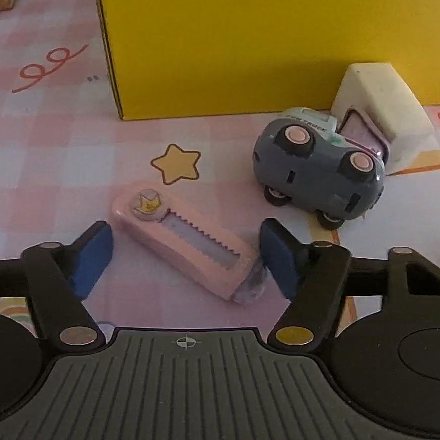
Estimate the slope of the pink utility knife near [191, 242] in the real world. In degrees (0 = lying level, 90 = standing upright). 1 degree.
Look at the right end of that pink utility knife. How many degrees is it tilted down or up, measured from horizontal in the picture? 35 degrees down.
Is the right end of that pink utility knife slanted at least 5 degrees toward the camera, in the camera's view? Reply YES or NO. YES
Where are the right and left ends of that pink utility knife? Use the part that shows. [262, 291] and [121, 191]
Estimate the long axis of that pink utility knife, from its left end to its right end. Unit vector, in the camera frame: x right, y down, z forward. [0.81, 0.54, -0.24]
